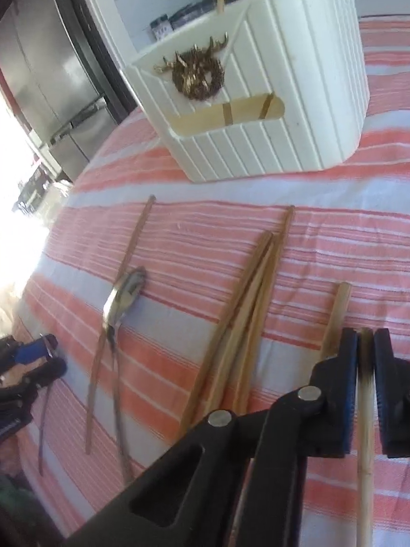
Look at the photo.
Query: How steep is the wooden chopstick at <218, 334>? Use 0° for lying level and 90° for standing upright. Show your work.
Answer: Ends: upper <269, 231>; lower <179, 440>
Axis, lower to upper (right, down, forward): x=0.48, y=-0.86, z=0.15
Up: x=-0.57, y=-0.45, z=-0.69
Result: 0 deg.
